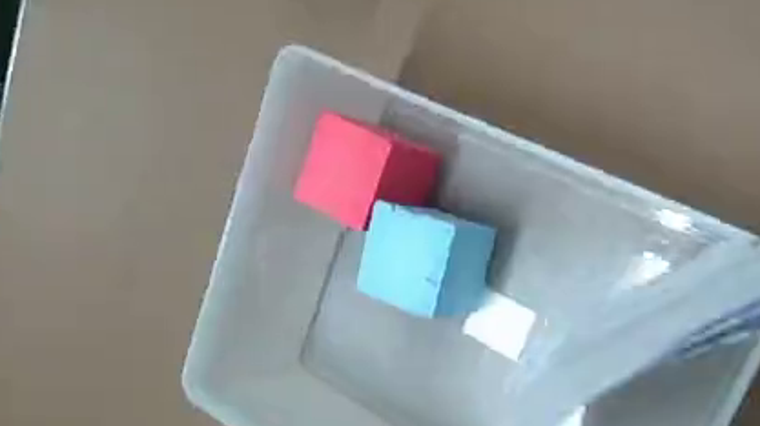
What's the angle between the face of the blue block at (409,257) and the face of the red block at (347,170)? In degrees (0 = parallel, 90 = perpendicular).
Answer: 2 degrees
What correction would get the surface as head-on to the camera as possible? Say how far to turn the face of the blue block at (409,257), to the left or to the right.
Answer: turn it to the right by 32 degrees
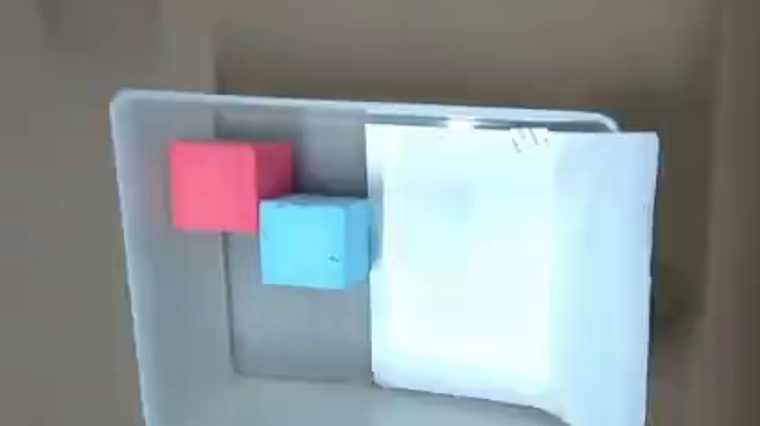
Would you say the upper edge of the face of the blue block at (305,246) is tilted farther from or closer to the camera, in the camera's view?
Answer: closer to the camera
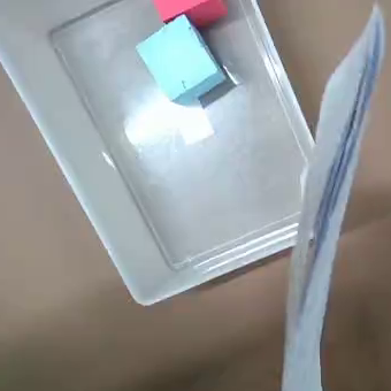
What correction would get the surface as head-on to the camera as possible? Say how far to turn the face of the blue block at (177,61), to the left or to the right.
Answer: turn it to the right by 13 degrees
